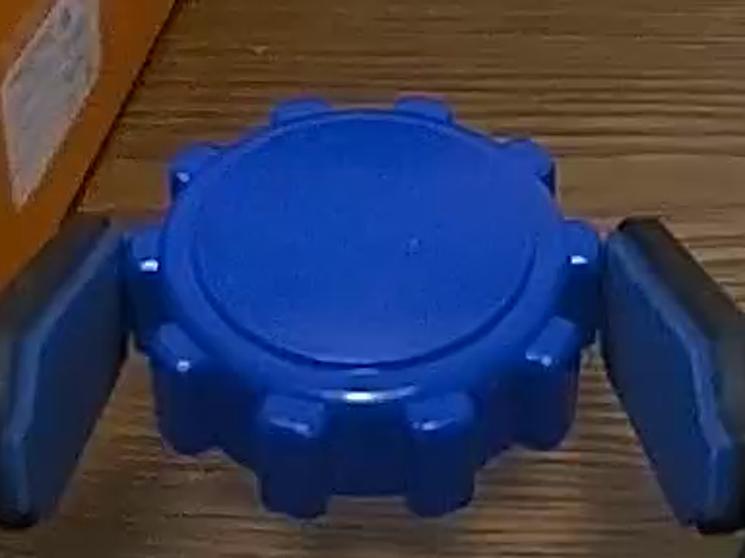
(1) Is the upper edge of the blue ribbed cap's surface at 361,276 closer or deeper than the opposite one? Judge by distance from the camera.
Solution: Deeper
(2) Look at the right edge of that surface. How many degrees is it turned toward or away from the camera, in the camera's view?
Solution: 0 deg
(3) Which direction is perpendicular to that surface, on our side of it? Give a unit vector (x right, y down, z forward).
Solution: (0.00, -0.67, -0.74)
